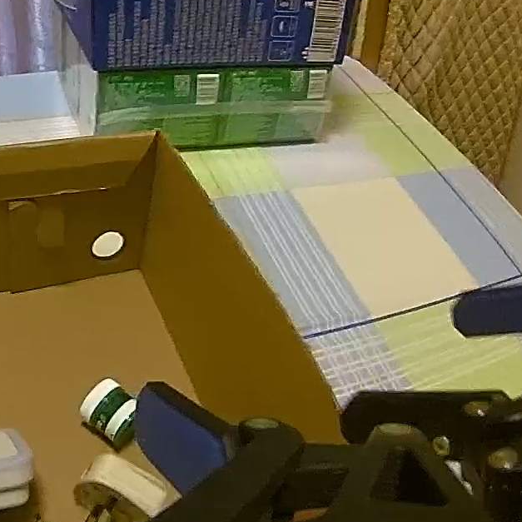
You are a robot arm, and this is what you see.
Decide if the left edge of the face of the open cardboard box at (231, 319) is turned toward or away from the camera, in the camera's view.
Away
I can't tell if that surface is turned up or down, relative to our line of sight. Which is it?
Down
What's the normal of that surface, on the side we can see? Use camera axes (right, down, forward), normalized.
x=-0.85, y=0.14, z=-0.50
